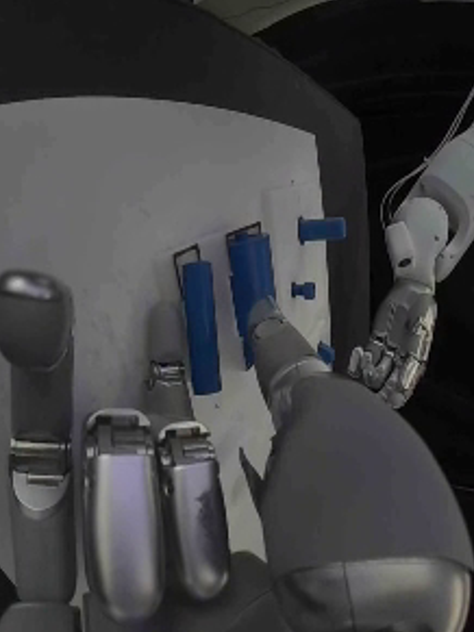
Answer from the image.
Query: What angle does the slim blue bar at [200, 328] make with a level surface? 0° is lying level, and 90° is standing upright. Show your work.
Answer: Ends: upper [195, 261]; lower [206, 394]
Axis, lower to upper (right, down, forward): x=-0.08, y=-0.99, z=-0.12
Up: x=0.82, y=-0.02, z=-0.57
Result: 1 degree
